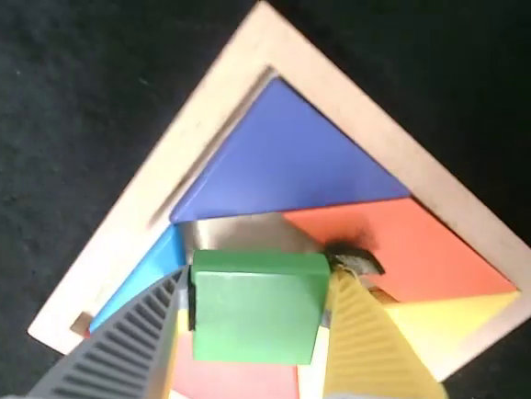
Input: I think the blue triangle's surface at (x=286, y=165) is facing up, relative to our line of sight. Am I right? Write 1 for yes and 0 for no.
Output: 0
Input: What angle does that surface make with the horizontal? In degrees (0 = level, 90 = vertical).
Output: 2 degrees
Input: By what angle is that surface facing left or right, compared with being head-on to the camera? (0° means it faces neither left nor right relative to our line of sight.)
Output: right by 7 degrees
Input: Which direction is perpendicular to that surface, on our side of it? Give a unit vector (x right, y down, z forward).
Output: [0.06, 0.45, -0.89]
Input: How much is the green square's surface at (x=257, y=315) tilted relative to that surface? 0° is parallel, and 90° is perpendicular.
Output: 1 degree
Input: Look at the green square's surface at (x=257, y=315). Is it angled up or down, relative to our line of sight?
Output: down
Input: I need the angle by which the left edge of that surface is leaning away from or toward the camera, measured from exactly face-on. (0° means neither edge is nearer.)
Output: toward the camera by 4 degrees
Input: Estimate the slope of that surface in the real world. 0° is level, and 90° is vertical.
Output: 1 degree
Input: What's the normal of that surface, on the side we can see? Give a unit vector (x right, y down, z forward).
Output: [0.07, 0.44, -0.90]
